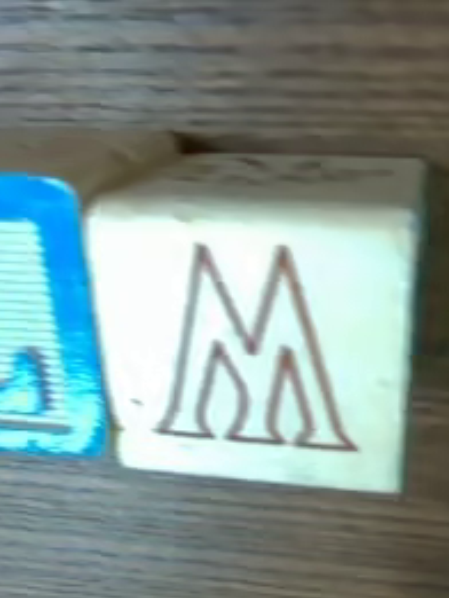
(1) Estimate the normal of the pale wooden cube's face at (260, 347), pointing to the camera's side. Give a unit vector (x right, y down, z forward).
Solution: [-0.27, 0.33, -0.90]
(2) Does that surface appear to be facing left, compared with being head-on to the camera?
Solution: Yes.
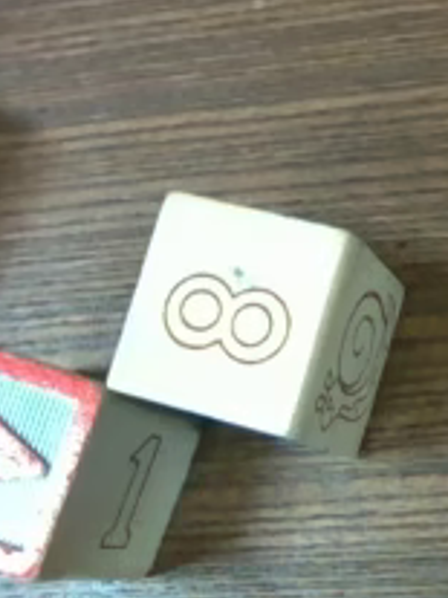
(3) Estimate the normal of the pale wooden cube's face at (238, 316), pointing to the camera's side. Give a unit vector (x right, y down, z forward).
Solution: [-0.42, -0.25, -0.87]
